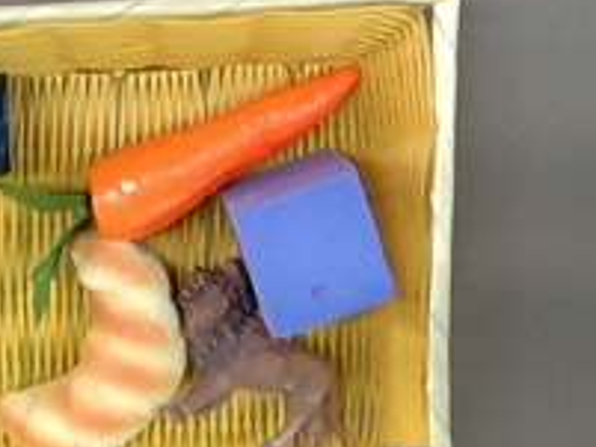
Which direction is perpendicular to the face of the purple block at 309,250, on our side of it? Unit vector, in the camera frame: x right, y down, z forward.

[0.07, 0.19, -0.98]

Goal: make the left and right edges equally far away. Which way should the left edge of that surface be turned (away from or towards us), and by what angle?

turn it away from us by 5°

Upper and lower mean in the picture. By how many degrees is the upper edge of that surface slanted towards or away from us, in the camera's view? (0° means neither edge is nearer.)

towards by 12°

